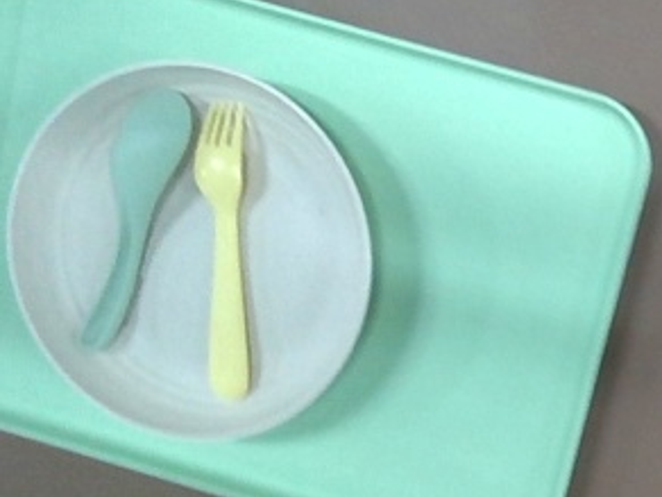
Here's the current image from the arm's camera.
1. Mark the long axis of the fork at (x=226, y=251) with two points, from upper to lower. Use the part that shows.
(x=220, y=101) and (x=232, y=398)
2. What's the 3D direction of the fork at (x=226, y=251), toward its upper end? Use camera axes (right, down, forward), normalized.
[-0.01, -0.99, -0.12]
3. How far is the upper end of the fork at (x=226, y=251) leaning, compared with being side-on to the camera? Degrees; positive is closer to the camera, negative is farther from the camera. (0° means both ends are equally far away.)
7
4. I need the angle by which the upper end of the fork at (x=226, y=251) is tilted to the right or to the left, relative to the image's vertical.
2° left
